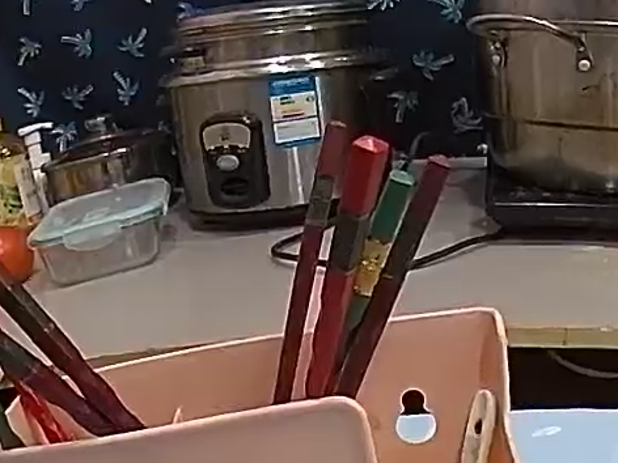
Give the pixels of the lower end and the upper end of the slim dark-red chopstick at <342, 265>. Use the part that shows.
<315, 396> and <371, 136>
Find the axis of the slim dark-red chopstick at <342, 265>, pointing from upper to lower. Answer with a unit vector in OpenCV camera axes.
(-0.12, 0.80, 0.59)
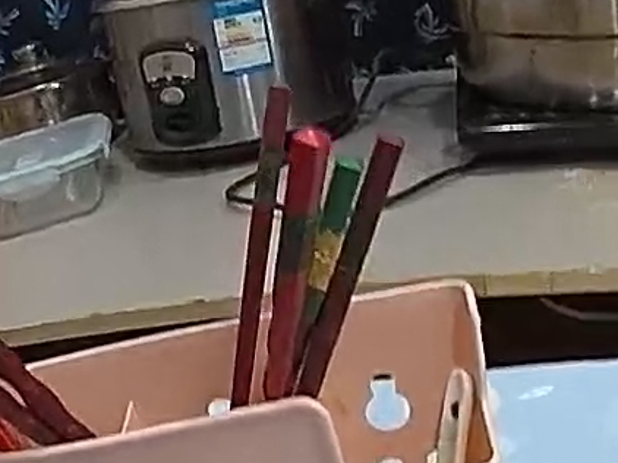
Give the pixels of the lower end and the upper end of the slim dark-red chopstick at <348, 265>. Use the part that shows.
<304, 395> and <394, 136>
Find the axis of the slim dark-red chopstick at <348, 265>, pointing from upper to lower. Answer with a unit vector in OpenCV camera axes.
(-0.27, 0.88, 0.39)
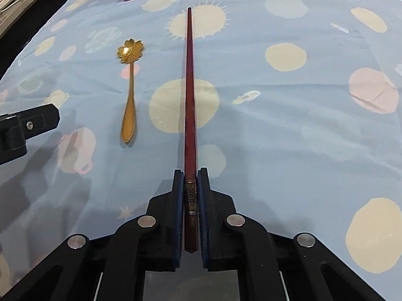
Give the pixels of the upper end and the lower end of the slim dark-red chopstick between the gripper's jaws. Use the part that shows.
<189, 7> and <191, 253>
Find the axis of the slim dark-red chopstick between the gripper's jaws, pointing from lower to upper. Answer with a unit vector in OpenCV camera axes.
(-0.03, -0.87, 0.50)
